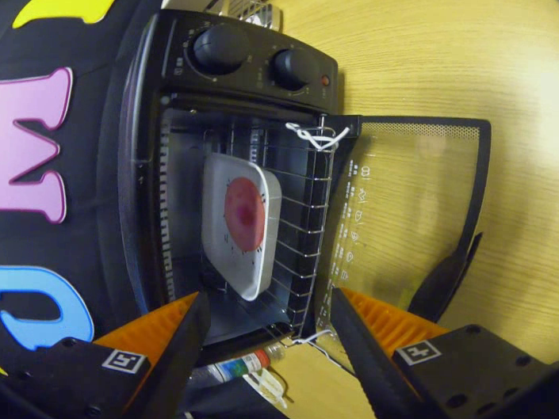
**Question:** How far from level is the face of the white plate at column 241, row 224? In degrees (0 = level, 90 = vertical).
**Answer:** 3°

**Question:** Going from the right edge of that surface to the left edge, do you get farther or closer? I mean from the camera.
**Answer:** farther

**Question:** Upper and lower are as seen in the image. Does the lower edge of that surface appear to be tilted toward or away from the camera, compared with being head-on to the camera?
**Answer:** away from the camera

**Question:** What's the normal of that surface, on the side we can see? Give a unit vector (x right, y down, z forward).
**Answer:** (-0.80, 0.10, -0.59)

